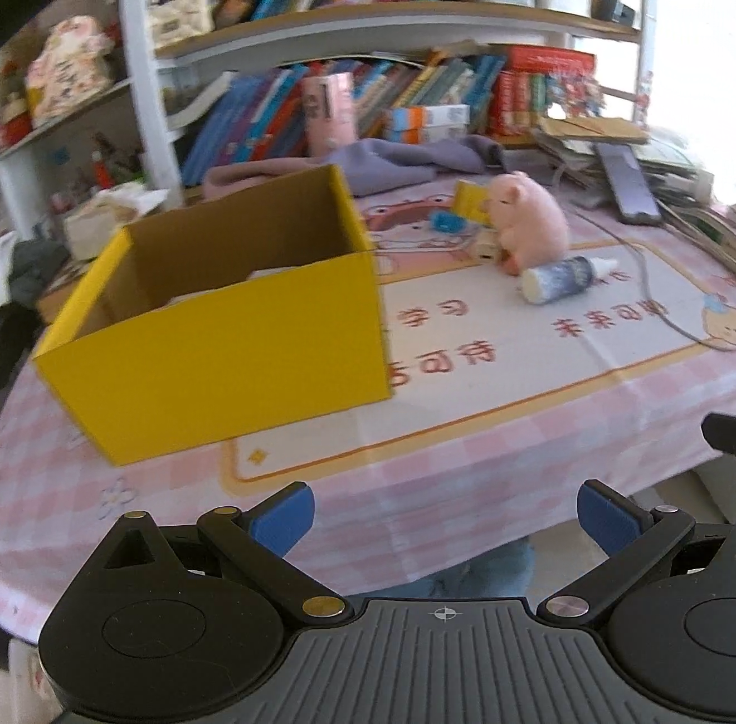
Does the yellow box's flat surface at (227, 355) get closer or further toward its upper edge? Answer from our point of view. Closer.
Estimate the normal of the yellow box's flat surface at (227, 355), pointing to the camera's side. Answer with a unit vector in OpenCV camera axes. (0.19, 0.65, -0.74)
